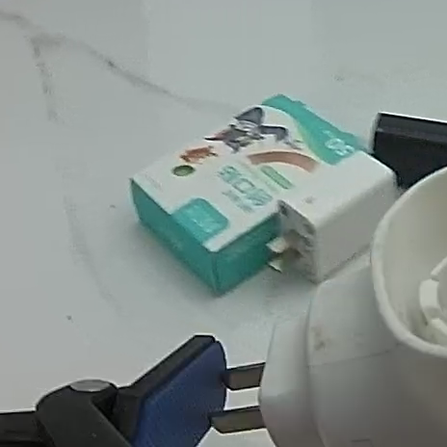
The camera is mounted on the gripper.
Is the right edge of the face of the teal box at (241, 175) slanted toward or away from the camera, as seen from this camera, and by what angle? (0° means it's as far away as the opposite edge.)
8° toward
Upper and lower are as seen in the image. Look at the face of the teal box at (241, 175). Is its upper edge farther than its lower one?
yes
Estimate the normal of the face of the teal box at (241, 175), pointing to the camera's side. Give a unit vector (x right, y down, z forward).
(-0.11, -0.70, -0.70)
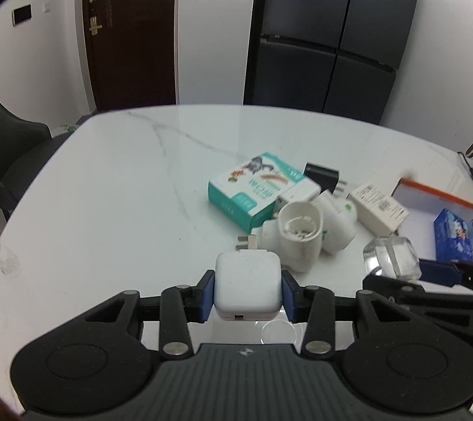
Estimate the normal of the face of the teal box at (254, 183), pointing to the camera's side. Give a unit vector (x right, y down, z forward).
(0.05, -0.68, -0.74)
